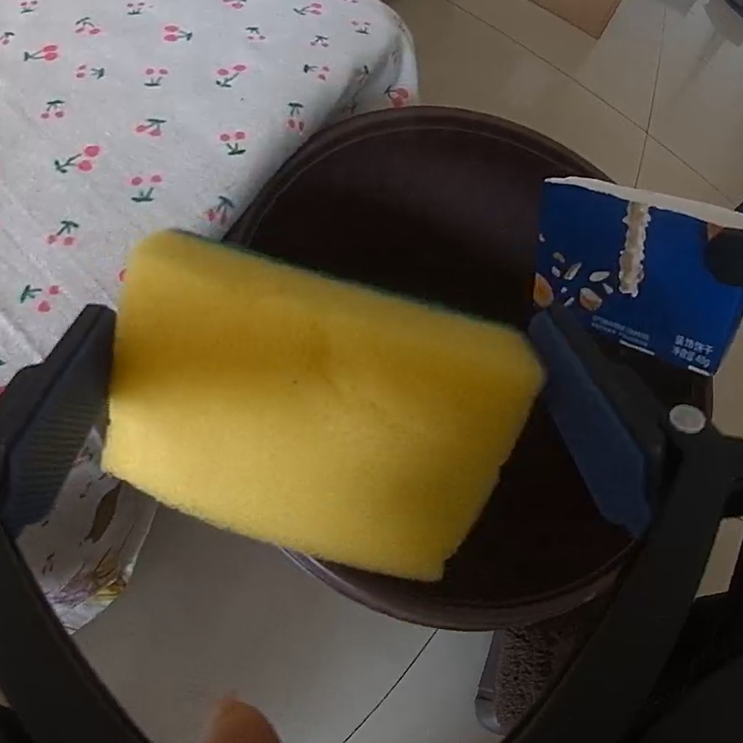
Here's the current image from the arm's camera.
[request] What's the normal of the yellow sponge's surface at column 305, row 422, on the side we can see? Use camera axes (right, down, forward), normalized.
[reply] [-0.02, 0.33, -0.95]
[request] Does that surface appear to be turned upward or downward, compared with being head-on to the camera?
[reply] downward
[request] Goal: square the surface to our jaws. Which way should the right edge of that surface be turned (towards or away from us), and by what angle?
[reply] turn it 7° away from us
